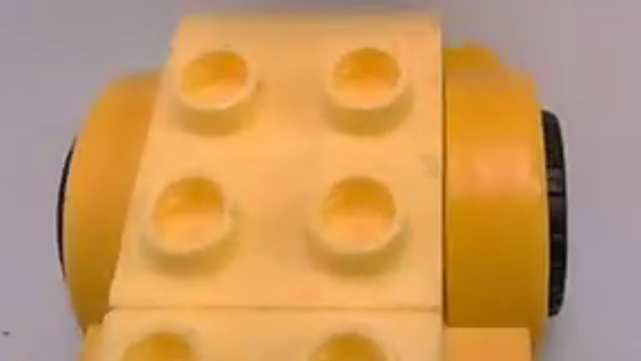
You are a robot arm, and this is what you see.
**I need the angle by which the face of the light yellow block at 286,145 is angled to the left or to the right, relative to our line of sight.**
Left by 10 deg.

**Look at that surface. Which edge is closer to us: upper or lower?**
Lower.

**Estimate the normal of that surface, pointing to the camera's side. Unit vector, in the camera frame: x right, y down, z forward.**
x=-0.11, y=-0.52, z=-0.84

